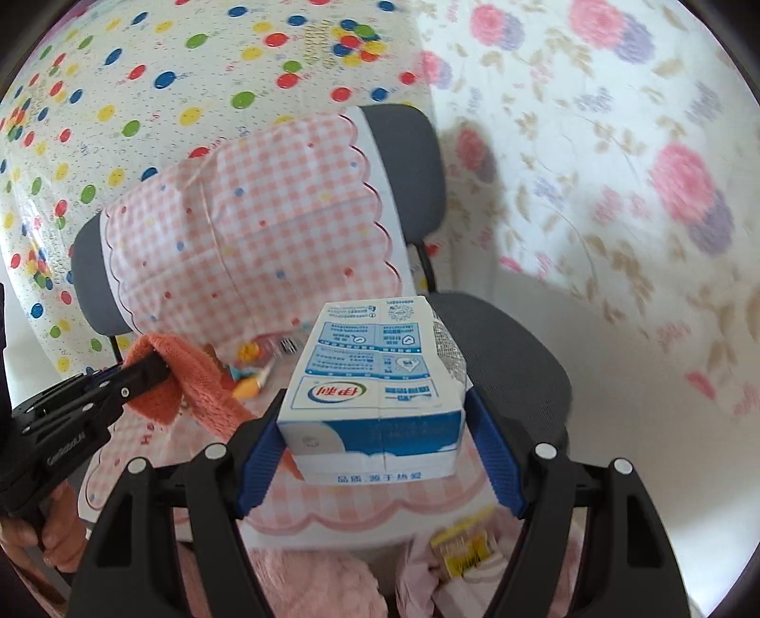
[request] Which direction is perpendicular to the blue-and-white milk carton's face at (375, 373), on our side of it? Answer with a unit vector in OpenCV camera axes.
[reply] x=-0.03, y=-0.91, z=-0.40
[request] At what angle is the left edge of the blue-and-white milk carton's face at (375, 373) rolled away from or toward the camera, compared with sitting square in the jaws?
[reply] 2° away
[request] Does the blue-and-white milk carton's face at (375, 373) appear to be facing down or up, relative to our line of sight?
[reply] up
